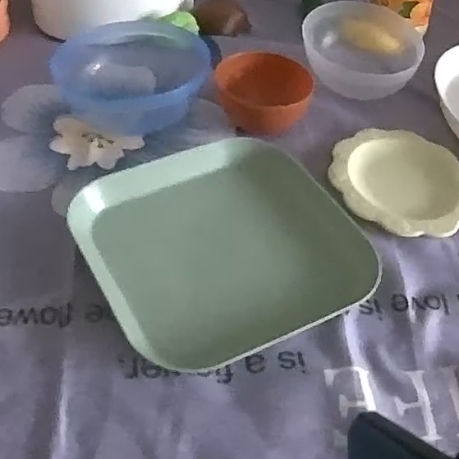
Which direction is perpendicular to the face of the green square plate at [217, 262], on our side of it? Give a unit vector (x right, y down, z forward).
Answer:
(0.05, -0.68, -0.73)
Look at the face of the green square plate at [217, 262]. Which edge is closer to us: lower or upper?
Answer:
The lower edge.
